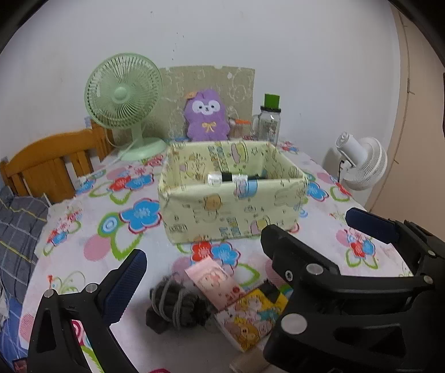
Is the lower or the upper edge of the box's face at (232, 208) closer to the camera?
the upper edge
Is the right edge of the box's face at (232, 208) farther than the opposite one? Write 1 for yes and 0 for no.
1
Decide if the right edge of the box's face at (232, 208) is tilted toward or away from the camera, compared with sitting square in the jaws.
away from the camera
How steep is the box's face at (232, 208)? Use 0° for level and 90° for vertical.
89 degrees
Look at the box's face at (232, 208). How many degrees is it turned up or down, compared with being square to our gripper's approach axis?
down by 24 degrees
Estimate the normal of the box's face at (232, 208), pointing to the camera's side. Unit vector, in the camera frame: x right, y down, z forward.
x=0.19, y=0.56, z=-0.81
